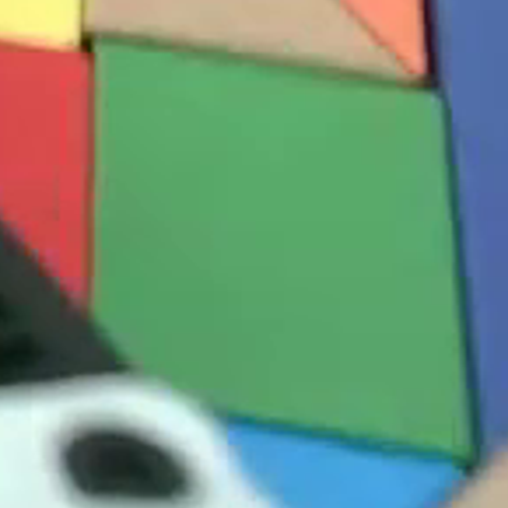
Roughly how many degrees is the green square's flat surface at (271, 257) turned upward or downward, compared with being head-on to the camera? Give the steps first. Normal (right, down, forward): [0.36, -0.16, -0.92]
Result: 10 degrees up
